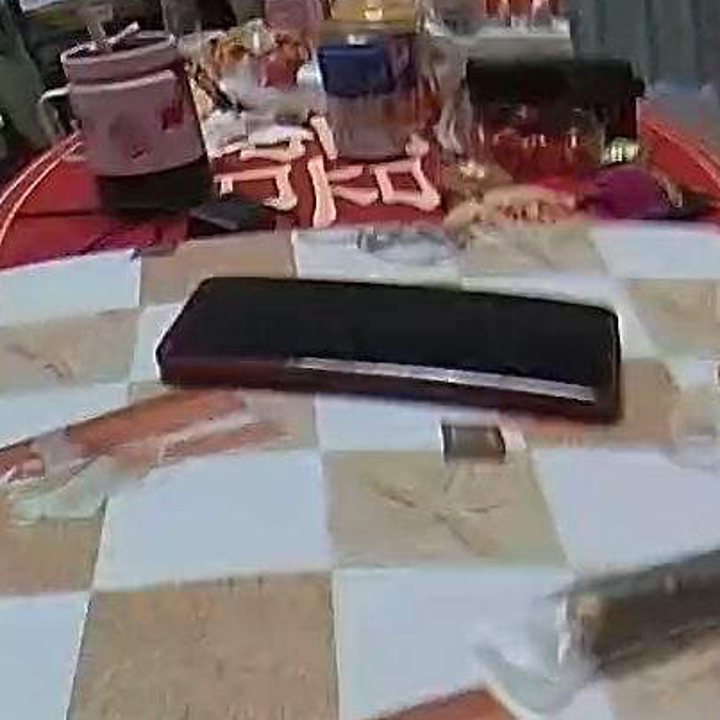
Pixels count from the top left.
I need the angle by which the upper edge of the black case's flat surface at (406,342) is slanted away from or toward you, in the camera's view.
Away from me by 61°.
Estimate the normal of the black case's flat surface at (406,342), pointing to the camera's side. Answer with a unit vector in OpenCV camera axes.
(-0.06, -0.87, -0.49)
